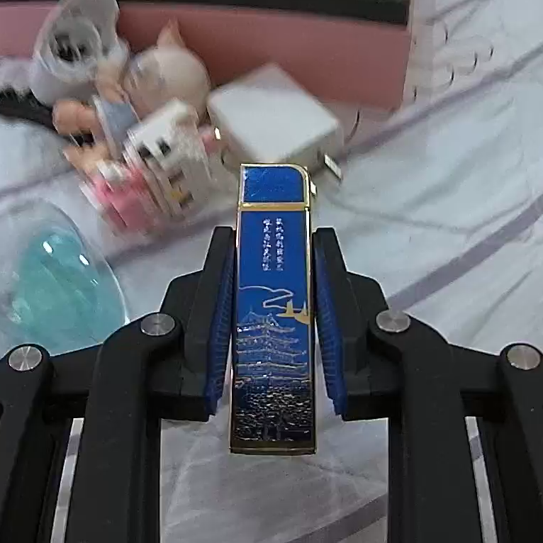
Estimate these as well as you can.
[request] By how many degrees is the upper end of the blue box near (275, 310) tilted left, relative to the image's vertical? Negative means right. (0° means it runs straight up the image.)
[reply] 0
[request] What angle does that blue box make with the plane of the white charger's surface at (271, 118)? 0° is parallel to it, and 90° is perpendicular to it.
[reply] 2°
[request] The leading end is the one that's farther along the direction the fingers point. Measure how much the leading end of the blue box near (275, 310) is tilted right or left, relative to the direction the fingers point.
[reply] 0°
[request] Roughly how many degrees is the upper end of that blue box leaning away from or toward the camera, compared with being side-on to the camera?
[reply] away from the camera by 21°
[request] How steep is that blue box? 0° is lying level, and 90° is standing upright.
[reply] 1°
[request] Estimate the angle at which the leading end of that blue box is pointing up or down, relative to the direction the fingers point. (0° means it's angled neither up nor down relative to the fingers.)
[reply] up by 33°
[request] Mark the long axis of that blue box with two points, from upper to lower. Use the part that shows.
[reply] (274, 164) and (275, 454)
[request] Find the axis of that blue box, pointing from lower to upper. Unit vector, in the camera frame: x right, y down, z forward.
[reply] (0.00, -0.92, 0.40)
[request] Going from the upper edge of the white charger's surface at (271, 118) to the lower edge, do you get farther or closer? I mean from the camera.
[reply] closer
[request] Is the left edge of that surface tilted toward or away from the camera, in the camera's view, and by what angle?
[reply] away from the camera by 6°
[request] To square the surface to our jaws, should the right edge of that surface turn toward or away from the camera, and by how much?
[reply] turn it away from the camera by 5°
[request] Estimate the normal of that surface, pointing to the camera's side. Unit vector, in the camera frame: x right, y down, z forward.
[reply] (-0.08, -0.36, -0.93)
